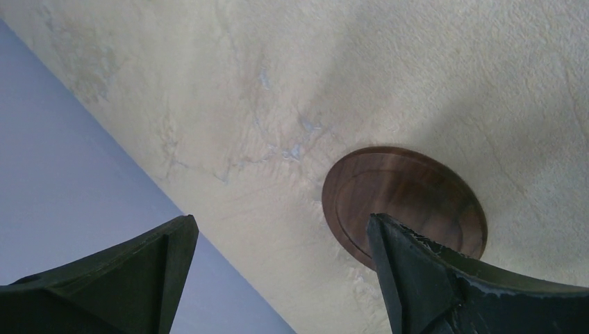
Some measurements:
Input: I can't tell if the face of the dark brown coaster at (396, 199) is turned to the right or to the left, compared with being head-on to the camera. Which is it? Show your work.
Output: Normal (right, down, forward): (-0.55, 0.47, -0.69)
Result: To the left
